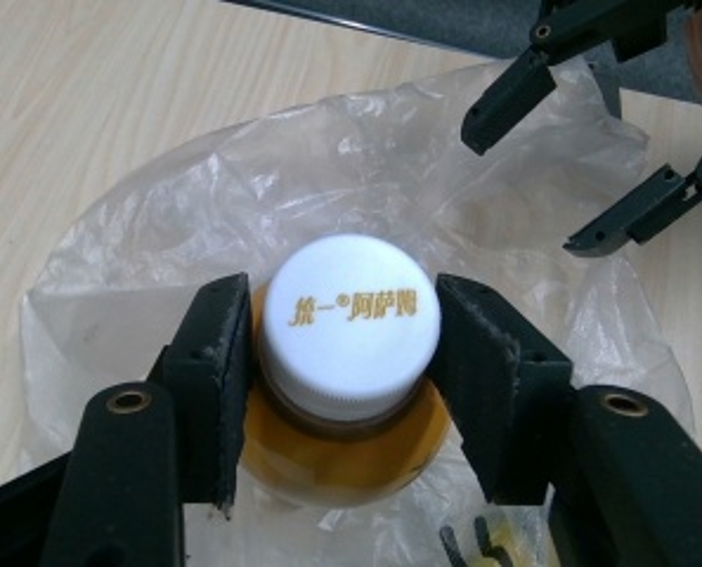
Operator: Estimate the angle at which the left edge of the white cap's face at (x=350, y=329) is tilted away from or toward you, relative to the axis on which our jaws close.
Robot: toward by 3 deg
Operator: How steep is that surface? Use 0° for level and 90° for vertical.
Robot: 5 deg
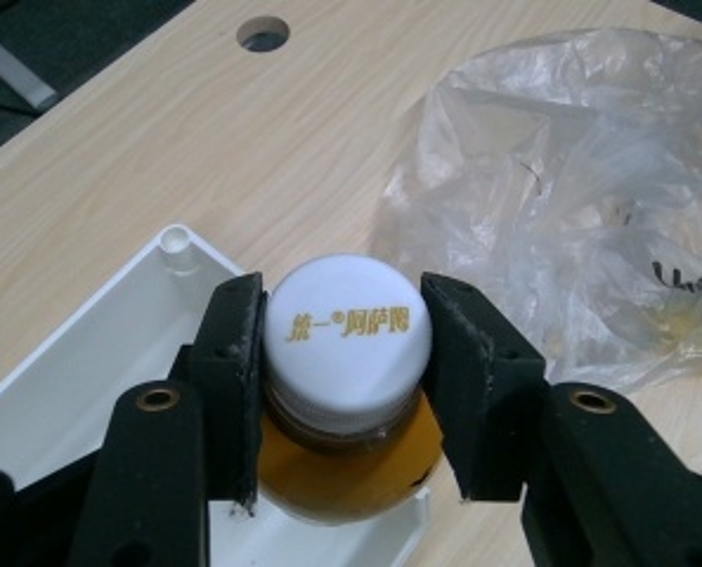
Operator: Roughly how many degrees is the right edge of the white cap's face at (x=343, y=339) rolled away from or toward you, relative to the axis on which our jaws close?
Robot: away by 1 deg
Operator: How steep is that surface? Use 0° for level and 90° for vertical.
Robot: 8 deg
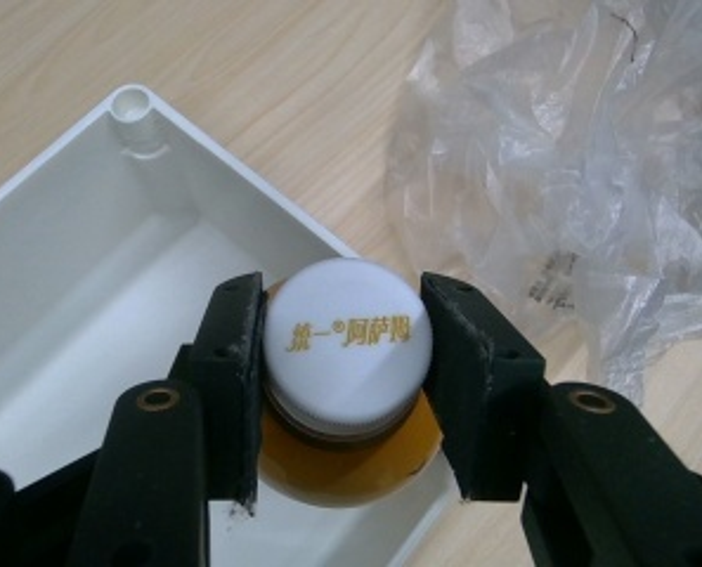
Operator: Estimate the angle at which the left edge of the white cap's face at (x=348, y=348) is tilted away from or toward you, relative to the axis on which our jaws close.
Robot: 0 deg
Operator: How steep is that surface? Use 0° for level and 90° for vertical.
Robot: 7 deg
